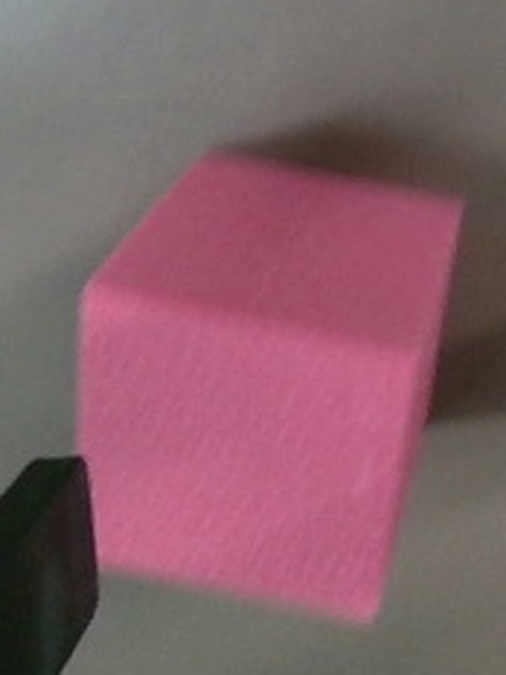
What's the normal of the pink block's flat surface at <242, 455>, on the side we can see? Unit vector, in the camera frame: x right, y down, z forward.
(-0.28, 0.51, -0.82)
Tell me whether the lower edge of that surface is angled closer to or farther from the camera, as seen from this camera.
farther from the camera
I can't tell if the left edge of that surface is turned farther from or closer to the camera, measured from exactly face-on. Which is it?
farther from the camera
